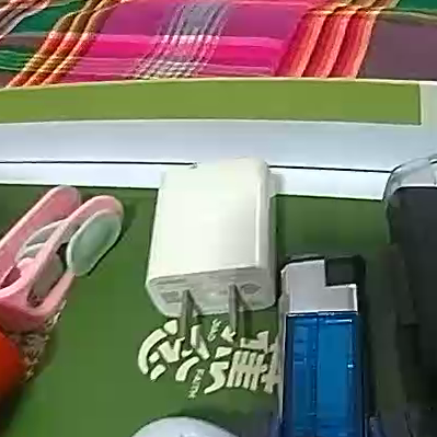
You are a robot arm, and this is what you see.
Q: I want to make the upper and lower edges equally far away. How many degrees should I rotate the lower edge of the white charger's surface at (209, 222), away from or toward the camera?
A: turn it away from the camera by 40 degrees
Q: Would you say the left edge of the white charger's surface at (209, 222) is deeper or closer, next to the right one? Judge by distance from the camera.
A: deeper
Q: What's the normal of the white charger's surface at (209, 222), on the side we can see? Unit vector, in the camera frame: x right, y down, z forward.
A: (-0.24, -0.63, -0.74)
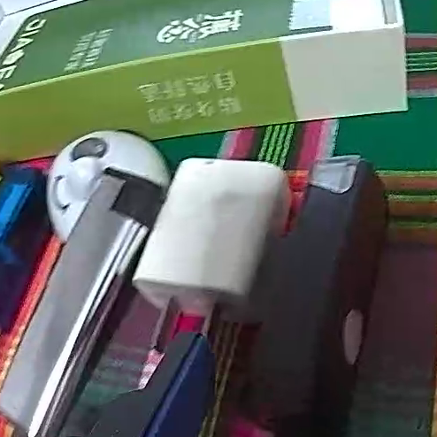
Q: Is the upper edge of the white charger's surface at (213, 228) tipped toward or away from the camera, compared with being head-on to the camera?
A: away from the camera
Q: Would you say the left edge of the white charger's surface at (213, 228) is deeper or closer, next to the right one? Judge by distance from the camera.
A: deeper
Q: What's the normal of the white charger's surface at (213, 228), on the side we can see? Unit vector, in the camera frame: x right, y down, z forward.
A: (-0.23, -0.53, -0.82)
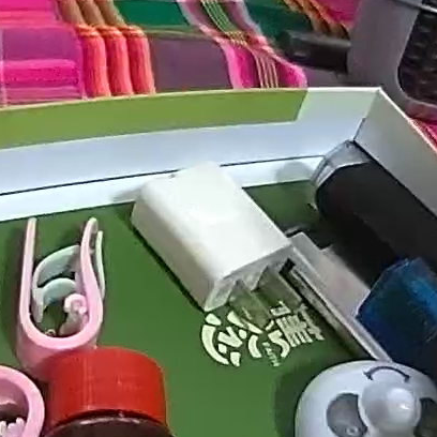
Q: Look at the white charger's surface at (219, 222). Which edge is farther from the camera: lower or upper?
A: the upper edge
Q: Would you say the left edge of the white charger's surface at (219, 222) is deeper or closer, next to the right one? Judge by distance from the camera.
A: closer
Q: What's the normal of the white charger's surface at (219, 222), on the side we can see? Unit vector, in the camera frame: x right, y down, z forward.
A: (0.29, -0.66, -0.70)
